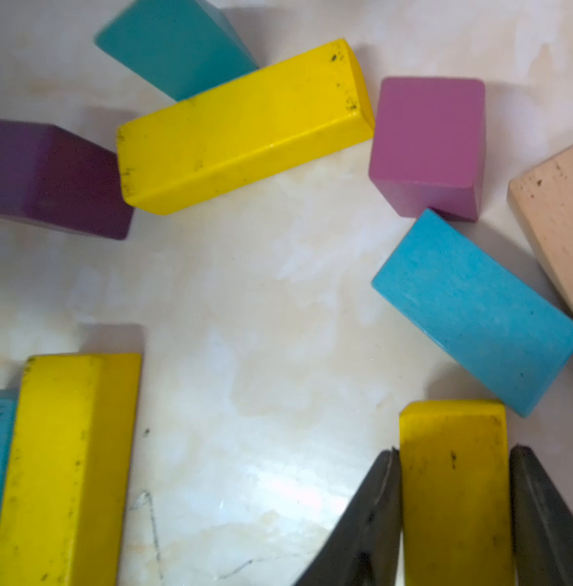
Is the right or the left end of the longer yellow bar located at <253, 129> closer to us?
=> Right.
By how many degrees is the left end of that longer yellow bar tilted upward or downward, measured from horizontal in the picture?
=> Down by 23°.
